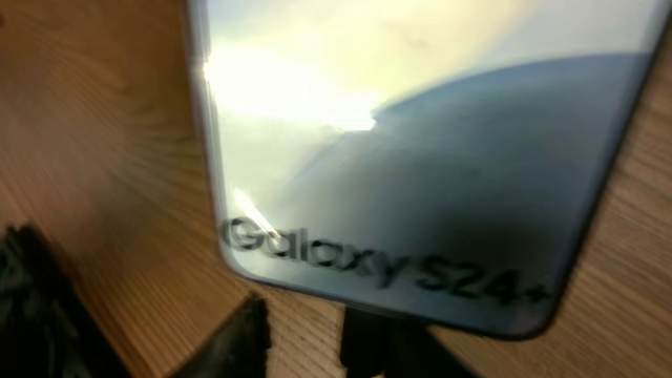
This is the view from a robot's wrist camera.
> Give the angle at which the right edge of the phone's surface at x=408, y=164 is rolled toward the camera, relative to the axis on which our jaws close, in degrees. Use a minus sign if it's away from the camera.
15
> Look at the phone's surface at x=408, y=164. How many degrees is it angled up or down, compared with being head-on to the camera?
19 degrees down
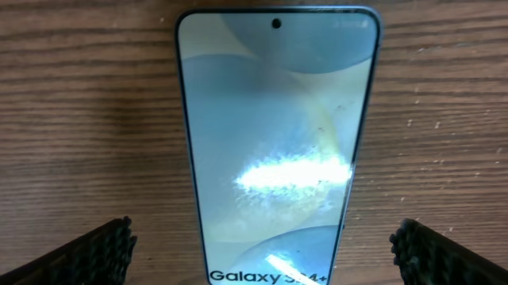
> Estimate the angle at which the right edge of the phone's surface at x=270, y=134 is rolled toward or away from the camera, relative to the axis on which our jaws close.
1 degree toward
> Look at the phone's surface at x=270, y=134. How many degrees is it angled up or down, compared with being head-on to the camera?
26 degrees down
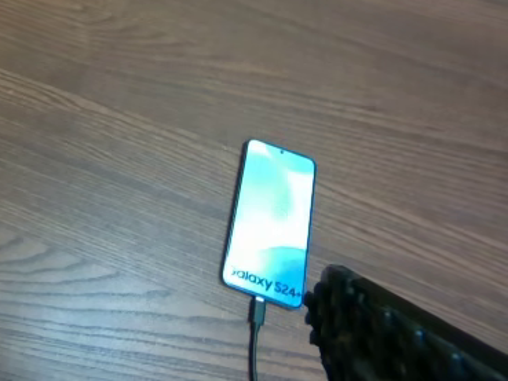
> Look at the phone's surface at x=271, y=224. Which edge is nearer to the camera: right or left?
left
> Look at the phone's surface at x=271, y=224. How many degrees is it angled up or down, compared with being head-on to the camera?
17 degrees up
